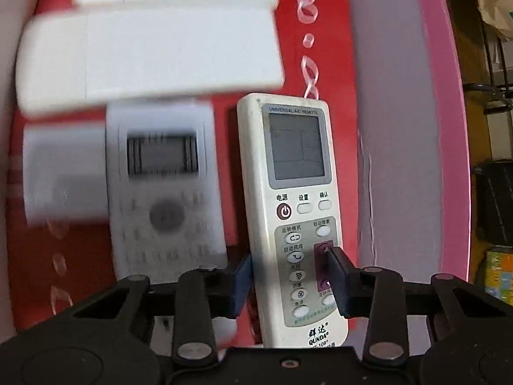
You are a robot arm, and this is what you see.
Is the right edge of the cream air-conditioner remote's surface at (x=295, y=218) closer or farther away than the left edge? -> farther away
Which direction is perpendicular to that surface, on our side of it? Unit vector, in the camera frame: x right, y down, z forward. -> [0.43, -0.02, -0.90]
